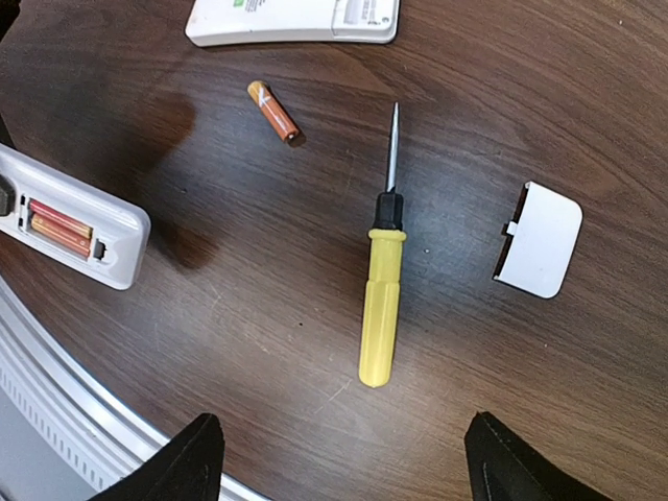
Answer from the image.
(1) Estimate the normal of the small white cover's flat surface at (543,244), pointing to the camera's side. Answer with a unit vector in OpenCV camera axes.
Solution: (-0.18, 0.01, -0.98)
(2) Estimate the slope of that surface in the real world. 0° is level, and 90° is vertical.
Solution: 0°
